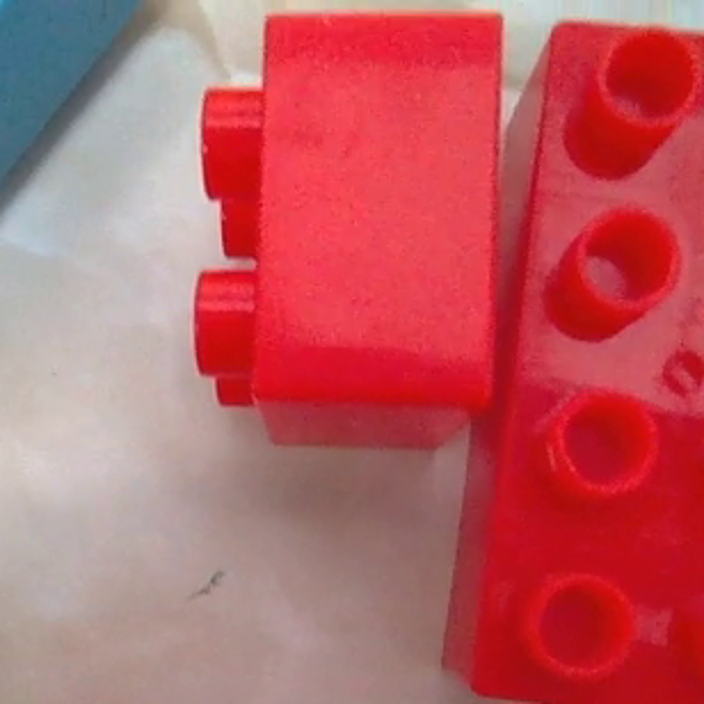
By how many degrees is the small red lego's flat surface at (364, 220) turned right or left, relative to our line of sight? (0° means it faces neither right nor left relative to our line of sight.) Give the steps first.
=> Normal (right, down, forward): x=0.02, y=-0.23, z=-0.97
Result: 2 degrees right
